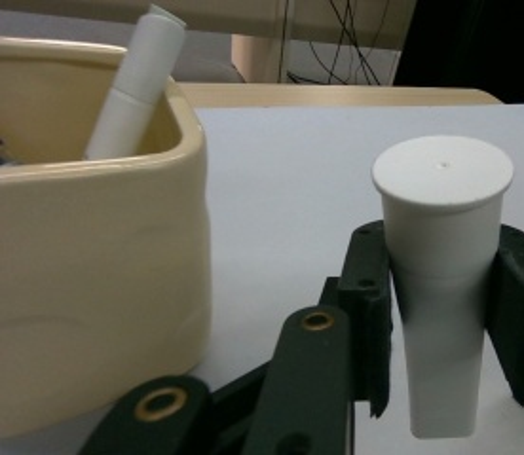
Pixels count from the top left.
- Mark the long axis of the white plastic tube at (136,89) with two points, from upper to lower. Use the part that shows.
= (169,13) and (104,164)
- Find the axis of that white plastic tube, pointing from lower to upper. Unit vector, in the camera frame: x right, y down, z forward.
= [0.40, -0.89, -0.23]
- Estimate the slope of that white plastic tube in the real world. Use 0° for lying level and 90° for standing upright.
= 58 degrees
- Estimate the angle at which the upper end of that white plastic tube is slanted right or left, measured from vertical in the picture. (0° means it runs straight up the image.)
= Right by 23 degrees
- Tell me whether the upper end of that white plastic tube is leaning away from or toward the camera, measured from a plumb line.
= Away from the camera
